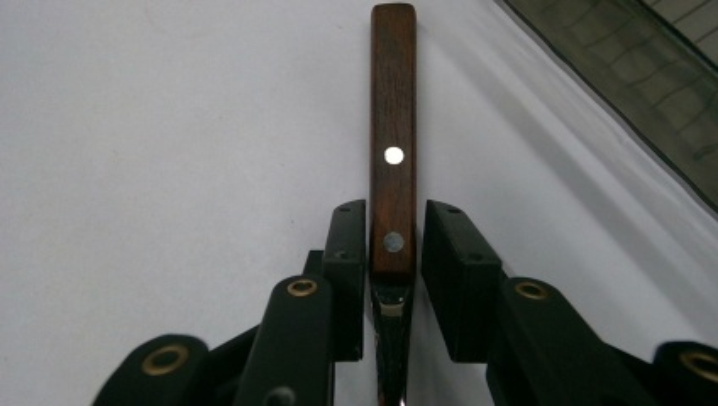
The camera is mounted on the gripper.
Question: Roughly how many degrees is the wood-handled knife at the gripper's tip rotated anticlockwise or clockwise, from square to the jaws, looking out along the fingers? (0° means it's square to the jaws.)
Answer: 2 degrees clockwise

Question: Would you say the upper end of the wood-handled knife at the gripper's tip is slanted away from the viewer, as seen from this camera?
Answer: yes

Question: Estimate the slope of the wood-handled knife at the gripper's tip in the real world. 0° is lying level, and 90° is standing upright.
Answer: 4 degrees

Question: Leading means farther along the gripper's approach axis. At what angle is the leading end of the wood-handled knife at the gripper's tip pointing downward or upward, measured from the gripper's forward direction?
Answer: 58 degrees up

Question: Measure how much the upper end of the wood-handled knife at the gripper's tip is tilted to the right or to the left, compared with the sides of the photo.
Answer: 0 degrees

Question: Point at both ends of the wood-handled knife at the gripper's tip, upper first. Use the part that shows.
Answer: x=393, y=3 and x=391, y=405

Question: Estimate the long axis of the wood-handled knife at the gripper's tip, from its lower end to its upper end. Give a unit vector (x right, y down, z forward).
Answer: (0.03, -0.97, 0.24)

